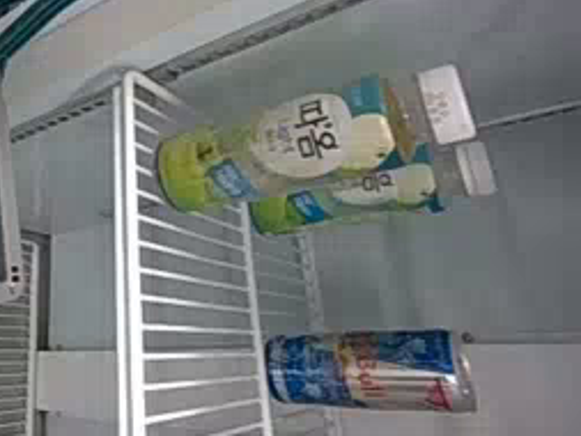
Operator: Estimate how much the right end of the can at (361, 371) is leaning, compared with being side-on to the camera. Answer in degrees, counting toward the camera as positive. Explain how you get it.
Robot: Ends: right (470, 372); left (268, 370)
Axis, left to right (right, down, forward): x=0.92, y=-0.20, z=-0.34
Result: 17
